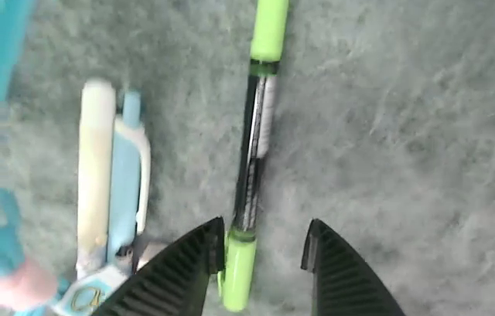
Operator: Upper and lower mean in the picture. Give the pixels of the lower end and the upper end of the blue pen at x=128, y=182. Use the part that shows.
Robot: x=120, y=274 and x=135, y=91
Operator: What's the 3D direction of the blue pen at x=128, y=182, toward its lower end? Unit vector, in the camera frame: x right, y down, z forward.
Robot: (-0.20, 0.92, 0.33)
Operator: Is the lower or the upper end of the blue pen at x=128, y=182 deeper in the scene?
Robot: lower
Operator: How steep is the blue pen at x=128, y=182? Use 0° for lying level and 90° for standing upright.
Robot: 3 degrees
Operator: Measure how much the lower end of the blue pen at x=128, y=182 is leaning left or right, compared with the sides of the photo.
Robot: left by 5 degrees
